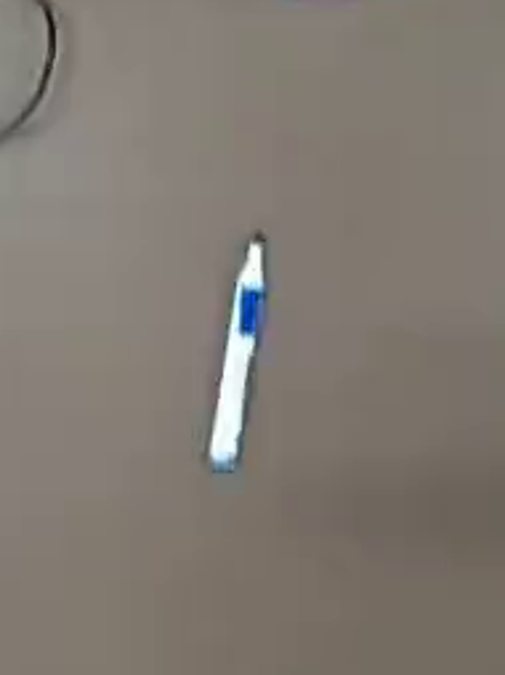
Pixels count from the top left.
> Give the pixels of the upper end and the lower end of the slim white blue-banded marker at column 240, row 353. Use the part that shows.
column 259, row 235 and column 220, row 471
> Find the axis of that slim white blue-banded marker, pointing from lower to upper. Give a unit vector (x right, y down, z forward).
[0.16, -0.98, -0.07]
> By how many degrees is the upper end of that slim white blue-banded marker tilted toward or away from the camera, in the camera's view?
toward the camera by 5 degrees
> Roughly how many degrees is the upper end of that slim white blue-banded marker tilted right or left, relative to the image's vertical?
right by 9 degrees
